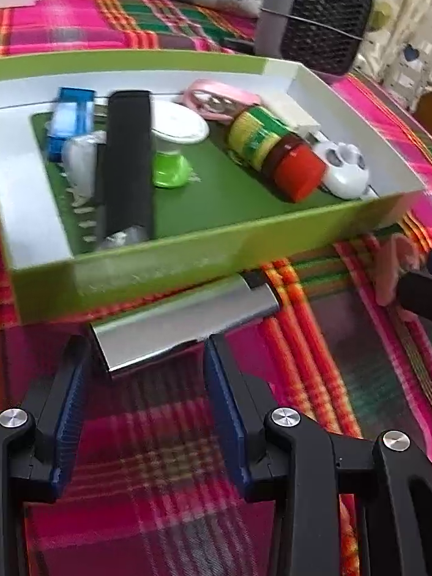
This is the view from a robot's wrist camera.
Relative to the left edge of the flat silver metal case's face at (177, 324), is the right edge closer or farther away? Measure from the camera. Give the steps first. Normal (right, down, forward): x=0.36, y=-0.41, z=-0.84
Result: farther away
